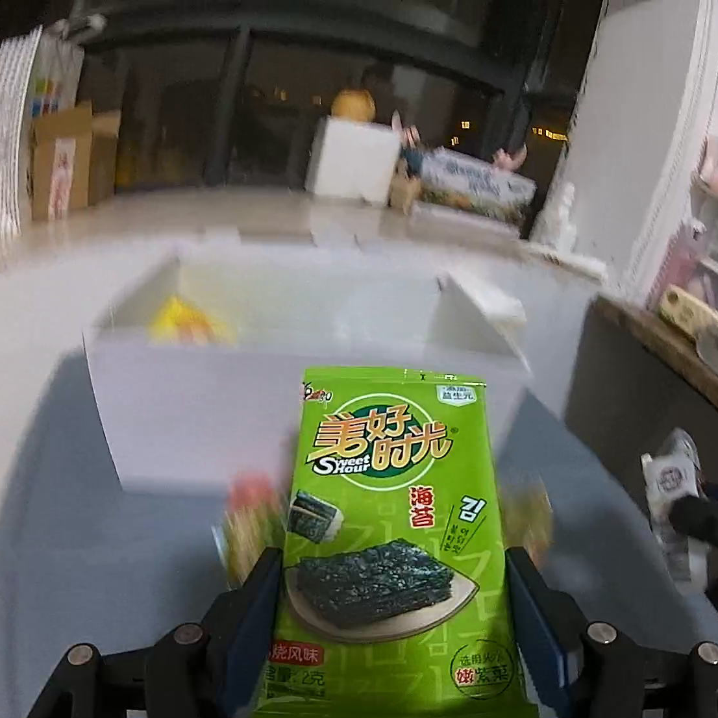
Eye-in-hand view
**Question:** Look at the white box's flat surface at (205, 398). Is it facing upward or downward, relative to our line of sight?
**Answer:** down

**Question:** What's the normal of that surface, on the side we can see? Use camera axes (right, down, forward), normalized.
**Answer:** x=0.10, y=0.50, z=-0.86

